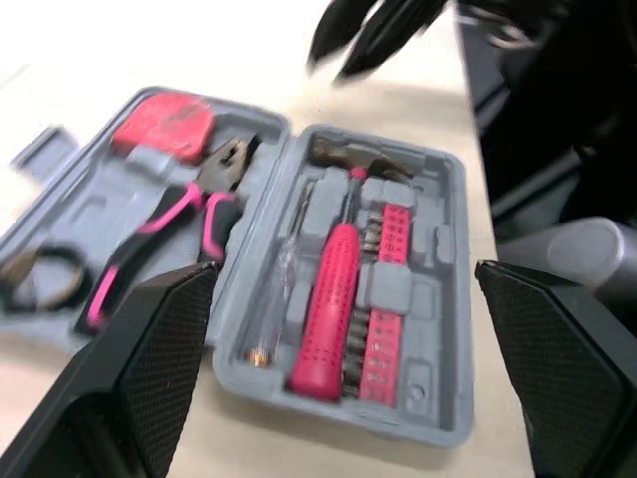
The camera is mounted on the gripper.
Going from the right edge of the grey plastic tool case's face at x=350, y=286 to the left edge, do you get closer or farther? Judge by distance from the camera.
Closer.
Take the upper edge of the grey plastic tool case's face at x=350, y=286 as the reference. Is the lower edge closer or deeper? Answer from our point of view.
Closer.
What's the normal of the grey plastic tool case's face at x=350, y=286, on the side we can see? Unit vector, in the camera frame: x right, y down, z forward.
x=0.14, y=-0.61, z=-0.78
